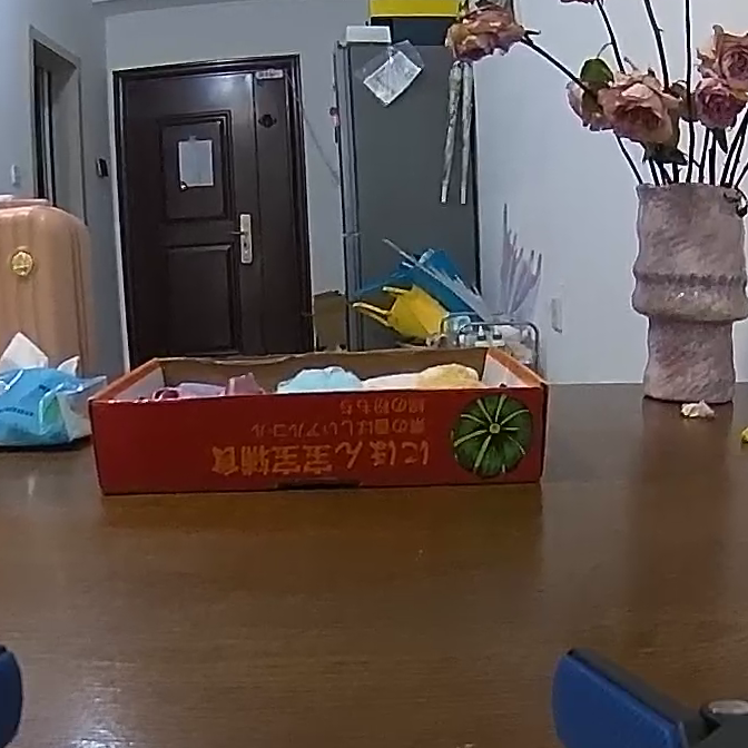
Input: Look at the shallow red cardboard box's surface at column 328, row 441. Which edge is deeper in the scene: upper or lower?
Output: Lower
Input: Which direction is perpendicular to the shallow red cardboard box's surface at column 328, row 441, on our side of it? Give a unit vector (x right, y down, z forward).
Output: [0.03, 0.23, -0.97]
